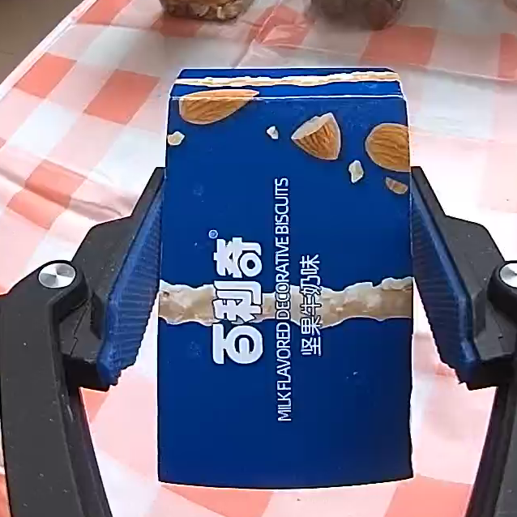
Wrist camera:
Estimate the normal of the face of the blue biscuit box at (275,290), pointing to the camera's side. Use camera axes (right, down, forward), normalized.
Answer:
x=-0.05, y=-0.06, z=-1.00
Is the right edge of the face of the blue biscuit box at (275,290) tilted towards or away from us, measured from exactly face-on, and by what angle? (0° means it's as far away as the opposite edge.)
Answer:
Towards by 1°
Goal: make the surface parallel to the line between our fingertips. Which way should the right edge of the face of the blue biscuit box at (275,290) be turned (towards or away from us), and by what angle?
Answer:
0°
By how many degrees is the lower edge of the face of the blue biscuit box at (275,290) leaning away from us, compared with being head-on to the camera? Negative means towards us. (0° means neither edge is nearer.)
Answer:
0
